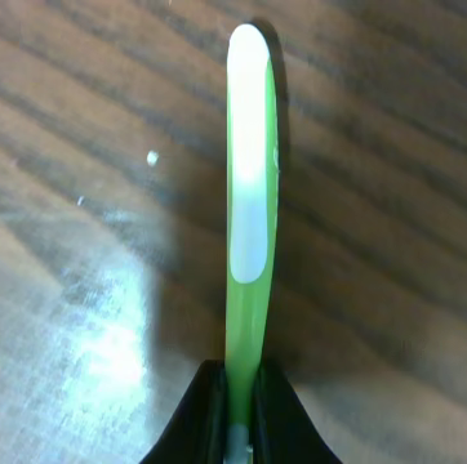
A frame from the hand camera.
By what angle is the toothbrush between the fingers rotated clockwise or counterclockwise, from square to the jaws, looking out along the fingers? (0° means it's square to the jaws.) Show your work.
Ends: upper (259, 25); lower (237, 463)
Axis, lower to upper (right, down, forward): x=0.05, y=-1.00, z=-0.05
Fingers: x=0.00, y=-0.44, z=0.90
Result: clockwise by 2°
